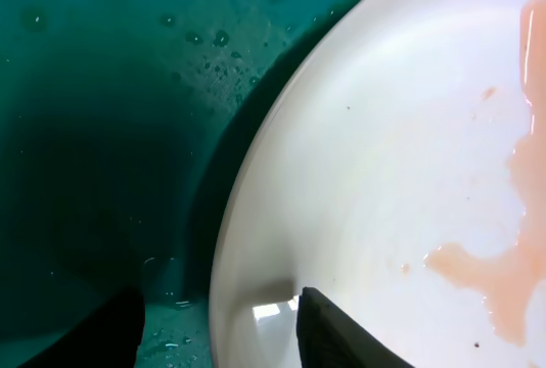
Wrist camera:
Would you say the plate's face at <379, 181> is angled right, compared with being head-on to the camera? yes
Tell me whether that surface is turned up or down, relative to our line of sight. down
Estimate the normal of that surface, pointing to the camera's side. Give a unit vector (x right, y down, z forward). [0.33, 0.20, -0.92]
